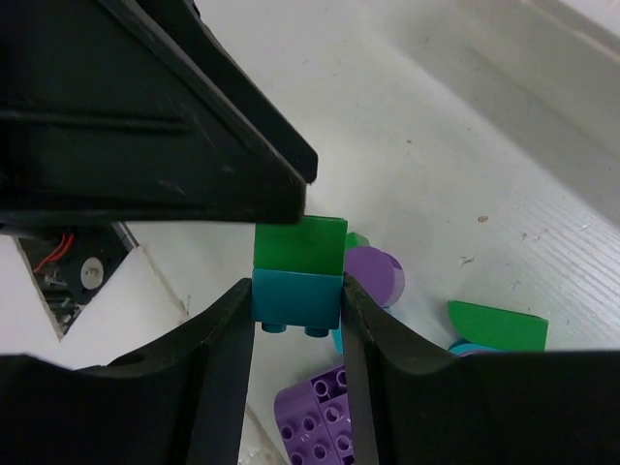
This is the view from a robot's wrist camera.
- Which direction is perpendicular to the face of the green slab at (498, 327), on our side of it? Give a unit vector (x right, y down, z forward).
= [-0.38, -0.16, -0.91]
